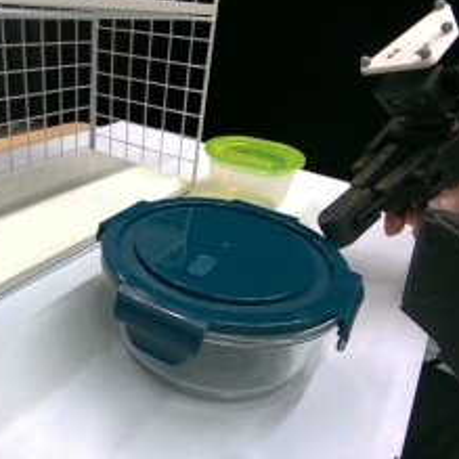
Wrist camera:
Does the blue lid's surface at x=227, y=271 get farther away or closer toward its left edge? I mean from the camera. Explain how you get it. Normal (right, down, forward): (0.16, -0.88, -0.45)
Result: Closer
